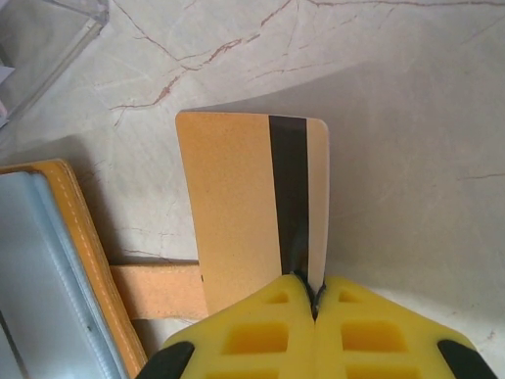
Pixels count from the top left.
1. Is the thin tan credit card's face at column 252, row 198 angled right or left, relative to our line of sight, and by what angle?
left by 33°
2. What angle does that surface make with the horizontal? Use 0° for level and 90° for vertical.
1°
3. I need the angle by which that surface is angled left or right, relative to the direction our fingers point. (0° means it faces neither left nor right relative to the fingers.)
left by 23°
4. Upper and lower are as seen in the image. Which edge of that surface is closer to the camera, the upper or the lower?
upper
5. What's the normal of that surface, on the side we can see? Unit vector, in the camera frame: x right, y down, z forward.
[-0.51, 0.36, -0.78]
